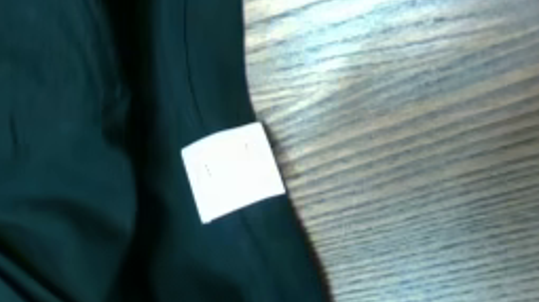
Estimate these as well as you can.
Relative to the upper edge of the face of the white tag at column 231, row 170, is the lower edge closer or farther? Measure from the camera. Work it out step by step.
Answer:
Normal (right, down, forward): x=-0.03, y=0.17, z=-0.99
Result: farther
